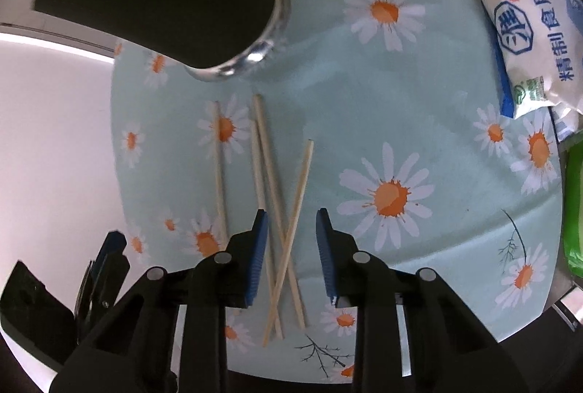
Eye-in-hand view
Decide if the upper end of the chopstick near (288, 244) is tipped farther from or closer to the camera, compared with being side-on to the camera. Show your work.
Ends: upper (311, 140); lower (263, 346)
Axis, lower to upper (right, down, forward): (0.20, -0.95, -0.22)
Result: Closer
